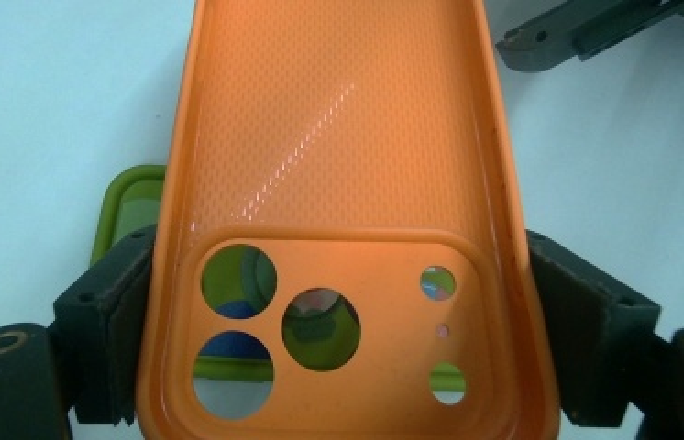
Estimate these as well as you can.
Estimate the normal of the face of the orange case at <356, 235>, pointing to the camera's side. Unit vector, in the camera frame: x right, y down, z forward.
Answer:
[0.10, -0.35, -0.93]
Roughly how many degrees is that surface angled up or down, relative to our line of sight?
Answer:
Up by 18 deg
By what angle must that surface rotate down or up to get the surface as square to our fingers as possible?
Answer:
Turn it down by 39 deg
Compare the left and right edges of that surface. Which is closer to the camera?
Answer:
The left edge
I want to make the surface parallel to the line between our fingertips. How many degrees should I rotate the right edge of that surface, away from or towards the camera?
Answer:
Turn it away from the camera by 1 deg
